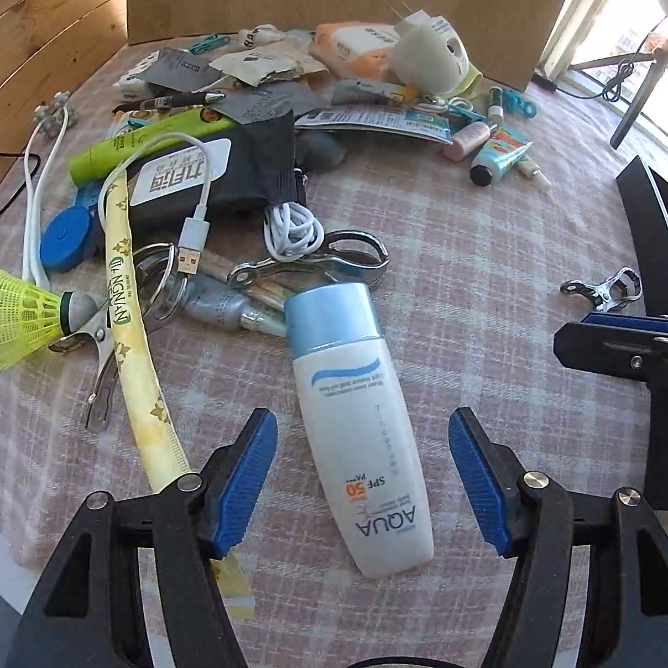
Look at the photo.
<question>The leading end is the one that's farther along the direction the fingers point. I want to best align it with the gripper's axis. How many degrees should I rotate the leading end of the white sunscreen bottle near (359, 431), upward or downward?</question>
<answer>Turn it 61° down</answer>
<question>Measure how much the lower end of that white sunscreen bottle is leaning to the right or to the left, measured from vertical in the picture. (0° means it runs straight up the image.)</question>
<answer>14° right</answer>
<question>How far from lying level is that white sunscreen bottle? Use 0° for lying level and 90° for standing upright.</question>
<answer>4°</answer>
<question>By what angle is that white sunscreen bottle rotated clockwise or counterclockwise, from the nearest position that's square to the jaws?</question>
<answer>16° CCW</answer>
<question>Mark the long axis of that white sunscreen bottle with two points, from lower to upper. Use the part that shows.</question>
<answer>(397, 573) and (324, 286)</answer>
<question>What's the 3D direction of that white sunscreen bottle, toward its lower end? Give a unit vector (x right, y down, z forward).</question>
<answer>[0.22, 0.95, -0.21]</answer>
